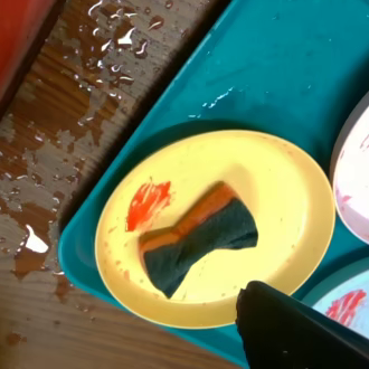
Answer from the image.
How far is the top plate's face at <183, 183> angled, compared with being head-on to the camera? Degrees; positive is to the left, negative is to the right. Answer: -19
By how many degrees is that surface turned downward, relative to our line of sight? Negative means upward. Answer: 27
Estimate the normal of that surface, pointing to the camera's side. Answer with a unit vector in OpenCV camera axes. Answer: (0.29, 0.44, -0.85)
